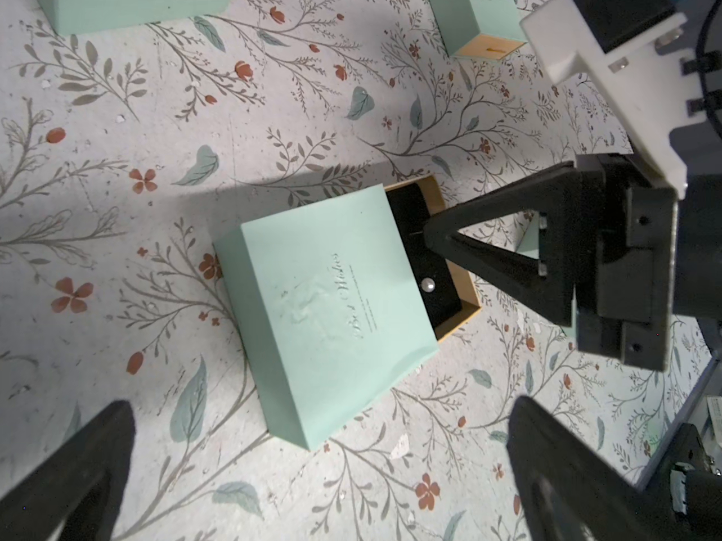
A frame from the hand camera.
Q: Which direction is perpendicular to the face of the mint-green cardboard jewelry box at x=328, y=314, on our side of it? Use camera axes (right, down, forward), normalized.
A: x=0.63, y=-0.15, z=-0.76
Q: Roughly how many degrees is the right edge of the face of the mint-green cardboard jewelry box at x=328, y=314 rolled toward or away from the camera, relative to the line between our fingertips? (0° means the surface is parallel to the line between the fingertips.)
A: 33° away from the camera.
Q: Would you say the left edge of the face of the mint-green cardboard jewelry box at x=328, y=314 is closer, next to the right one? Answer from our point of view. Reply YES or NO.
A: YES
